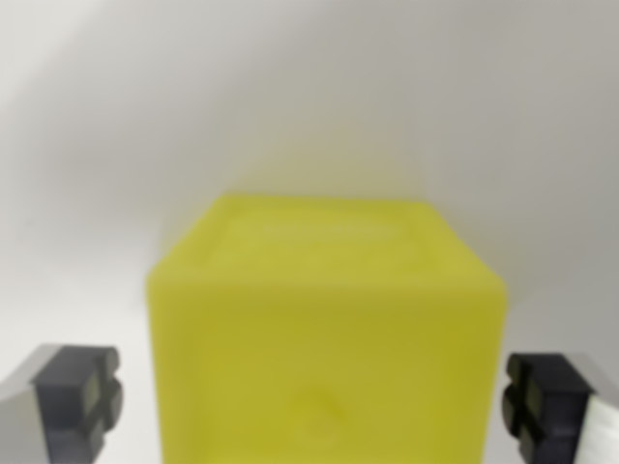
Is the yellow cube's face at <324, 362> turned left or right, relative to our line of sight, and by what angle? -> 4 degrees right
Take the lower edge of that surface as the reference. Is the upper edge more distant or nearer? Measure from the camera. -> Nearer
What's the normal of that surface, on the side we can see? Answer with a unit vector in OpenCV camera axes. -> x=0.04, y=0.28, z=-0.96
